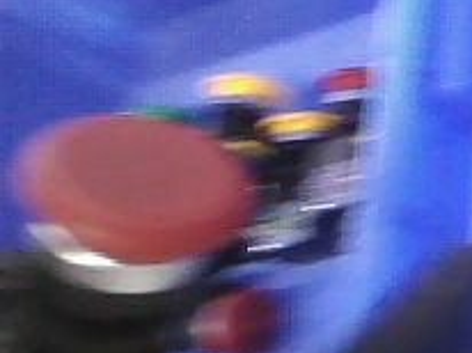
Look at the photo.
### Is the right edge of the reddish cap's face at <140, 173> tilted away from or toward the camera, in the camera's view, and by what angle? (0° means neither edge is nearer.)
away by 6 degrees

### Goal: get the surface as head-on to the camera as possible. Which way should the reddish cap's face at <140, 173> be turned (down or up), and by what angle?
turn it down by 36 degrees

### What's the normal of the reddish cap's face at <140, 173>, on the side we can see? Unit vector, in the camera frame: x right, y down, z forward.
[0.14, -0.58, -0.80]

